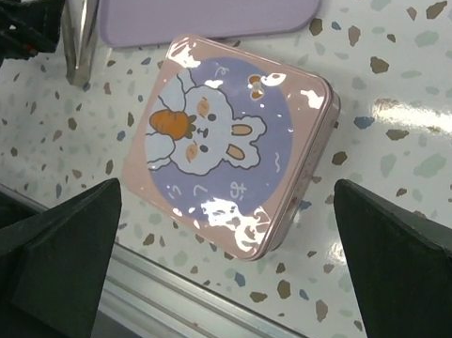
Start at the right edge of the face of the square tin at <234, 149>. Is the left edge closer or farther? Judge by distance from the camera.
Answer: Farther
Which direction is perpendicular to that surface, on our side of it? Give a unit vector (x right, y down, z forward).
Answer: [-0.44, -0.04, -0.90]
